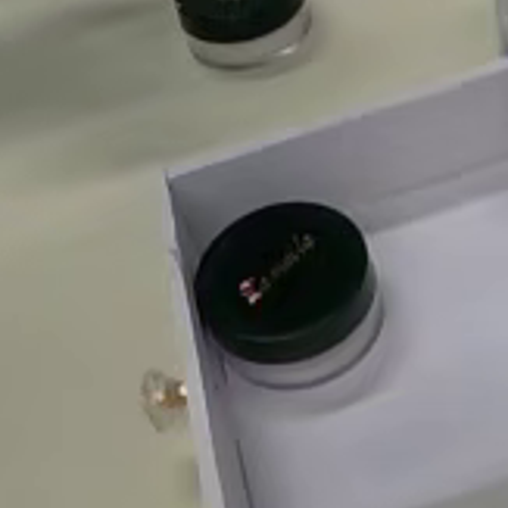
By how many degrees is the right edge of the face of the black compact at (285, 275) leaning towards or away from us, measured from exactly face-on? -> towards us by 13°
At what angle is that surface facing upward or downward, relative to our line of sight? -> upward by 36°
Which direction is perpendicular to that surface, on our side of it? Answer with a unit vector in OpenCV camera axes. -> [-0.21, -0.59, -0.78]
